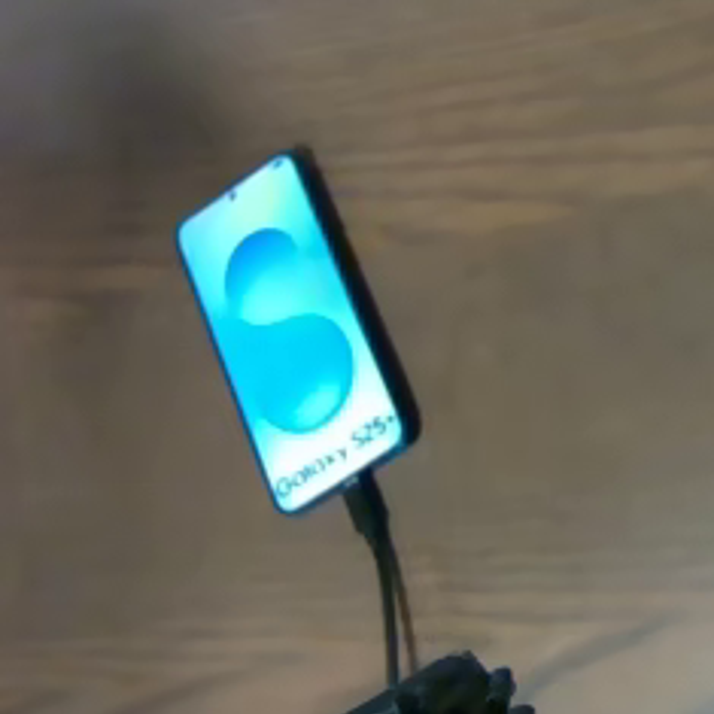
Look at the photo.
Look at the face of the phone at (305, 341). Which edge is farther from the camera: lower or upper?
Upper
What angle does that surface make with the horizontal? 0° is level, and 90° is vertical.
1°
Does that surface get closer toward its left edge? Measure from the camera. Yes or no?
No
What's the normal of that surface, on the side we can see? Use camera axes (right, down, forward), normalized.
[-0.68, -0.11, -0.72]
